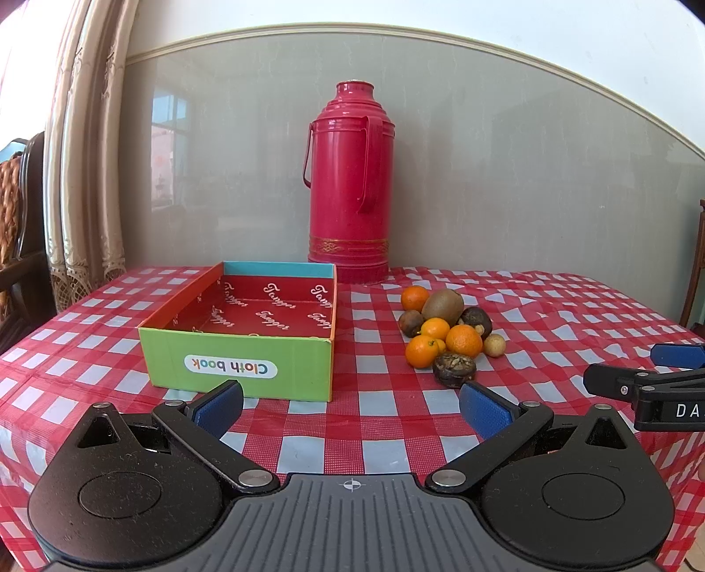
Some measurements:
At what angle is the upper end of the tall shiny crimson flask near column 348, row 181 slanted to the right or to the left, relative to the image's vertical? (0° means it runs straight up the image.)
1 degree right
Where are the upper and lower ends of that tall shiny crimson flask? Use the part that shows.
column 350, row 80 and column 346, row 284
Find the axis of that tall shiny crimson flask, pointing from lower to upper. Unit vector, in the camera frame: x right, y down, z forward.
x=0.02, y=-0.95, z=-0.31
